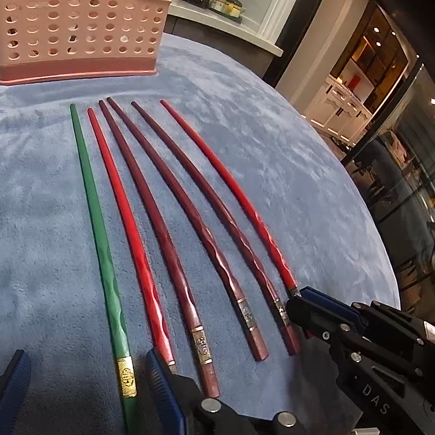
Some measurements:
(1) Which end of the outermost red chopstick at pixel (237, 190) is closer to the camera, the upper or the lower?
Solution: Lower.
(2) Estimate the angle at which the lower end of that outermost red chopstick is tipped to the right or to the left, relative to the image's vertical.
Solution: 35° right.
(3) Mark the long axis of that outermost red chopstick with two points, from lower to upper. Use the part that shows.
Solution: (294, 294) and (160, 100)
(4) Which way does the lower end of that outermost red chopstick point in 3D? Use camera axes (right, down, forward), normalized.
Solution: x=0.51, y=0.81, z=-0.29
